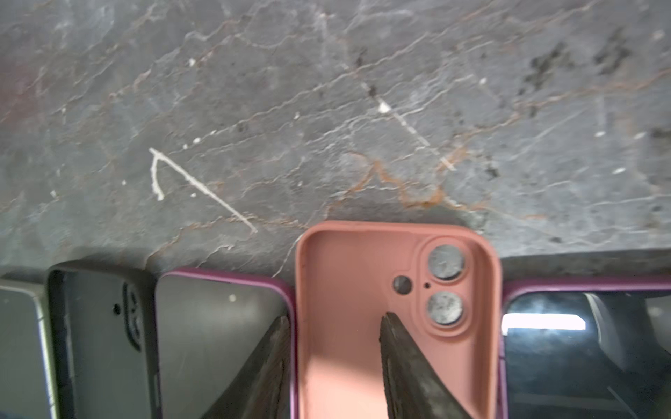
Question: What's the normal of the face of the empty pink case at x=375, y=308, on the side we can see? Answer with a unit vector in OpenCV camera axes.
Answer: x=-0.22, y=0.11, z=-0.97

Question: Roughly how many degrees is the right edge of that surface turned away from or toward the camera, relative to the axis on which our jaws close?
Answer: toward the camera by 13°

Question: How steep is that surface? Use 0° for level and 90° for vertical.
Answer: 1°

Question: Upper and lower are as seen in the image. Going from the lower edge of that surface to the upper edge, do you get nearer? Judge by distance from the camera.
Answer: yes

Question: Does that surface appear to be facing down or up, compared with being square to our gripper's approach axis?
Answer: up

